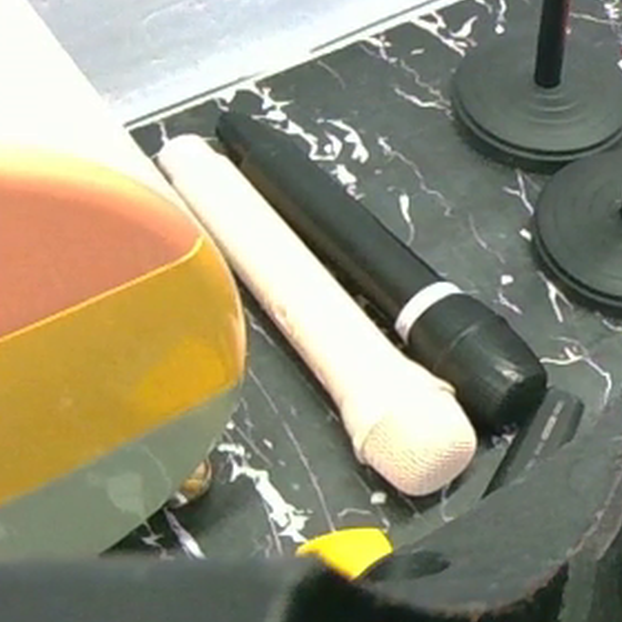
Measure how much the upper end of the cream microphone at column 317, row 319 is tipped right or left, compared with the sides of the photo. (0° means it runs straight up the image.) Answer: 39° left
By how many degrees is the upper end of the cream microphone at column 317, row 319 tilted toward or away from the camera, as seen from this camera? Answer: 38° away from the camera
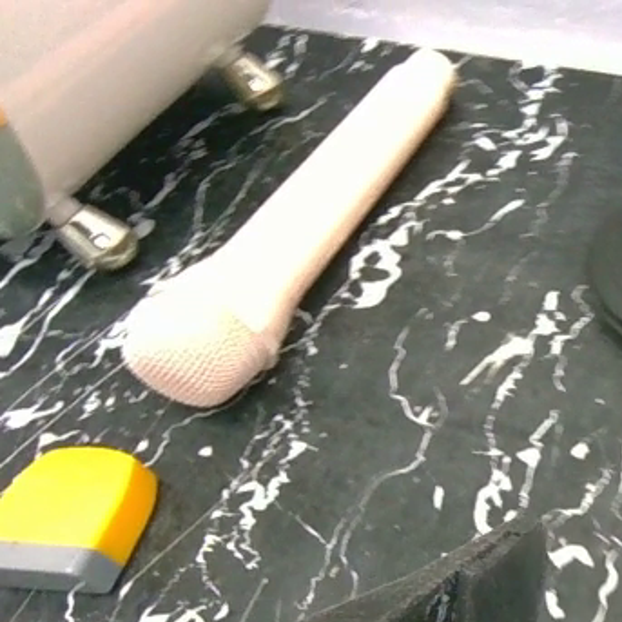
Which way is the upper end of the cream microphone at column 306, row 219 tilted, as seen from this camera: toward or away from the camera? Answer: away from the camera
